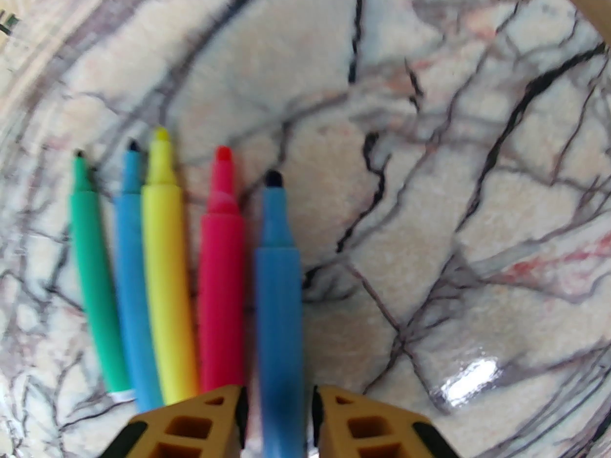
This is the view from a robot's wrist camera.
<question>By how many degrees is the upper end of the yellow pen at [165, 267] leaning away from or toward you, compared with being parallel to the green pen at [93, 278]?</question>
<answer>6 degrees toward</answer>
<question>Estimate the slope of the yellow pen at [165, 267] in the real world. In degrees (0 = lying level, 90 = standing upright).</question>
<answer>2 degrees</answer>
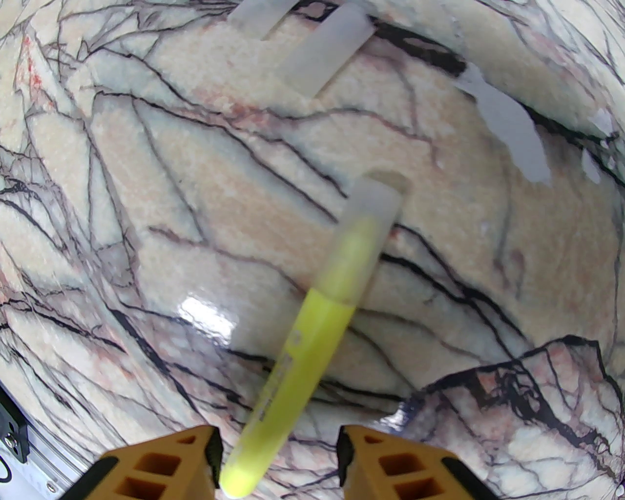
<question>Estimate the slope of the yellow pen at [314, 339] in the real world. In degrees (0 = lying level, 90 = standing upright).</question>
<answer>4 degrees</answer>
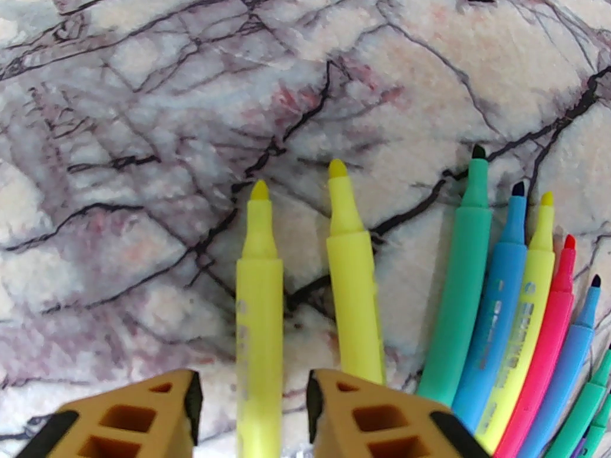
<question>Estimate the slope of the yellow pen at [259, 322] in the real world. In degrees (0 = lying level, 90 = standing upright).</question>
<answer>3 degrees</answer>
